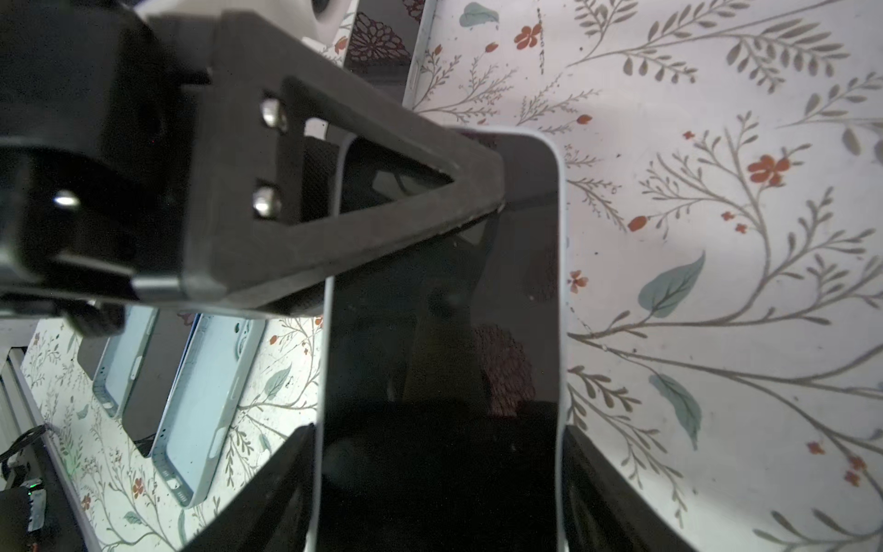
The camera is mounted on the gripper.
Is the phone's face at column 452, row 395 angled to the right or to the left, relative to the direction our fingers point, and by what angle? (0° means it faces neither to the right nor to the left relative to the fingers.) 2° to the left
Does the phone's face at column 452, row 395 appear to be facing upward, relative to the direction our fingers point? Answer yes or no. yes
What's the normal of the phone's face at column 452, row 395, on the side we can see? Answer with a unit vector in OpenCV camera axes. [-0.01, -0.14, -0.99]
